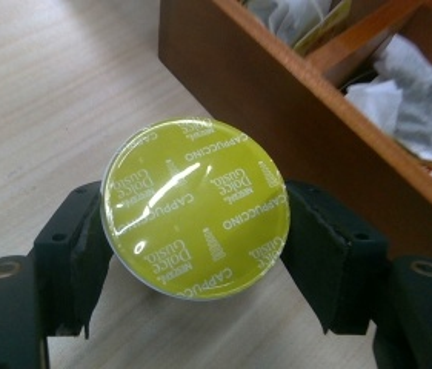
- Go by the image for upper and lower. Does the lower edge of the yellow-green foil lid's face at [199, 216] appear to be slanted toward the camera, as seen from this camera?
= yes
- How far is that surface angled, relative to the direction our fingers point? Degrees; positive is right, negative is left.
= 3
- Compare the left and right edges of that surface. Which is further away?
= right
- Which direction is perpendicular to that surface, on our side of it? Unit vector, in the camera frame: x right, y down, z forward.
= x=0.20, y=-0.28, z=-0.94
